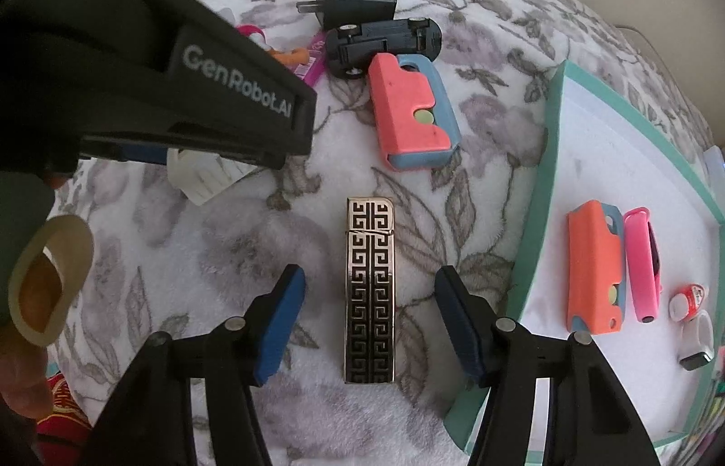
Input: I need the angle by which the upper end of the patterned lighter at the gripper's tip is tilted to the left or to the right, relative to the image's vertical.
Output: 0°
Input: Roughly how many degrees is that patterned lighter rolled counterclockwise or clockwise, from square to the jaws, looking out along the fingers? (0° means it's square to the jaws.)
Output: 0°
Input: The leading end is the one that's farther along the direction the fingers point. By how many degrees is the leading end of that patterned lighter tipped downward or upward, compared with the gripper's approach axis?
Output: 54° upward
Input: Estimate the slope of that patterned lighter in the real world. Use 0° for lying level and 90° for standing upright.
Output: 1°
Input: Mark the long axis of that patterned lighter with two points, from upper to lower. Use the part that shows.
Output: (370, 197) and (371, 383)
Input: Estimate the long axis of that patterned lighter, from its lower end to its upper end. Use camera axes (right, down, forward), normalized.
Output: (0.00, -0.97, 0.24)
